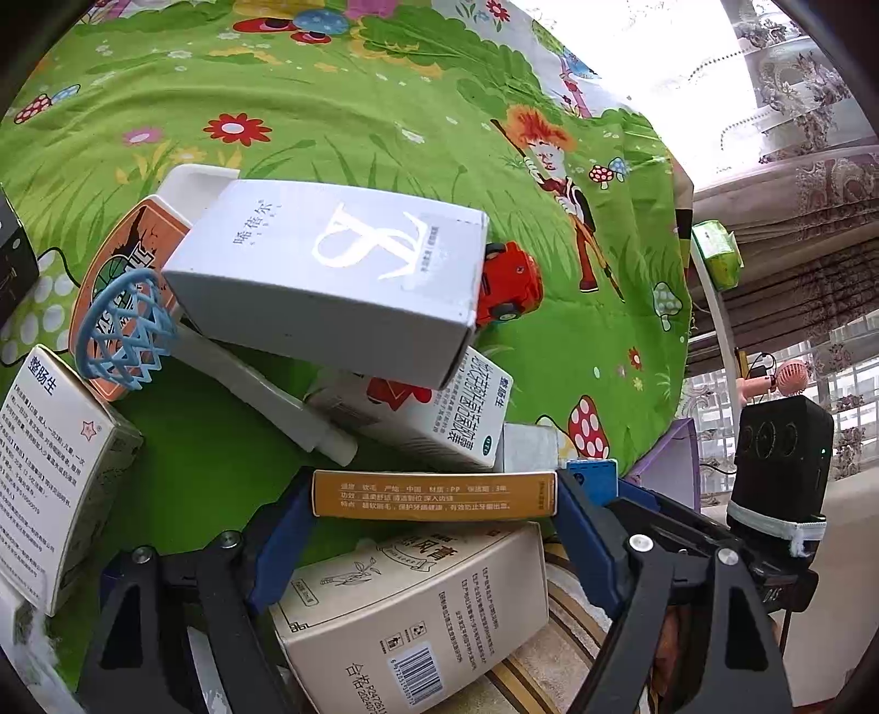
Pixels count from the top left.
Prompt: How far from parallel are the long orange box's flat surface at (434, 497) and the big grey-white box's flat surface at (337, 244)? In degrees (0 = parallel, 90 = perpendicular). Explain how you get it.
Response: Normal (right, down, forward): x=0.08, y=-0.32, z=-0.94
Other normal: x=0.16, y=-0.45, z=-0.88
Result: 10 degrees

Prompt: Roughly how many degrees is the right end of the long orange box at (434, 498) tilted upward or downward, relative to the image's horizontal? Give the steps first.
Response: Ends: right (558, 494); left (311, 492)
Result: 0 degrees

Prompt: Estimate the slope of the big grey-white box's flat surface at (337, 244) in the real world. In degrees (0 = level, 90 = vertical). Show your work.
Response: Normal (right, down, forward): x=0.16, y=-0.45, z=-0.88
Up: x=0.57, y=-0.27, z=-0.77
Result: 27 degrees

